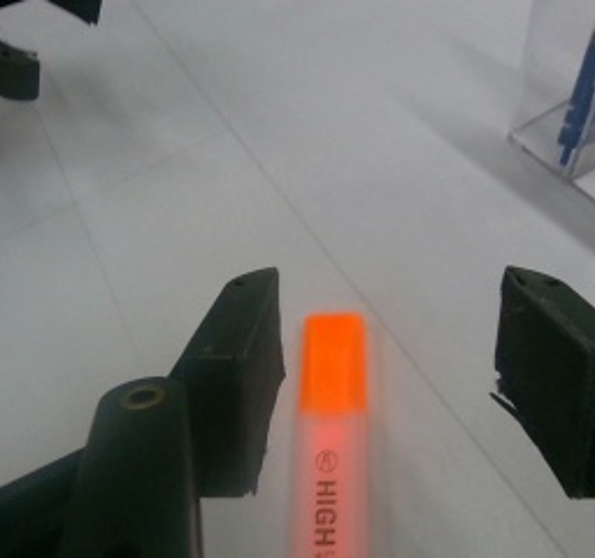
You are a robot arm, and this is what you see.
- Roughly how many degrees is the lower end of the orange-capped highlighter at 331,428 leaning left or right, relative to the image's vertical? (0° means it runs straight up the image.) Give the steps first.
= Ends: lower 324,557; upper 337,314
Result: 3 degrees left.
